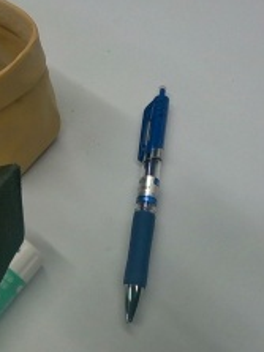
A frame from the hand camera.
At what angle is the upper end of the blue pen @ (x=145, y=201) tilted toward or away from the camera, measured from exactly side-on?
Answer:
32 deg away from the camera
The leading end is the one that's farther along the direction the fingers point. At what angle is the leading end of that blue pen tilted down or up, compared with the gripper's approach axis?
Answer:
38 deg up
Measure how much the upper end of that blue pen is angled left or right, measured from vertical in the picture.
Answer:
7 deg right
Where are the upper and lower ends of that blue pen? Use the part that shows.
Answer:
(x=158, y=88) and (x=131, y=321)
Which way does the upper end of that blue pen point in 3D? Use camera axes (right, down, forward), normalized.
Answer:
(0.12, -0.84, 0.53)
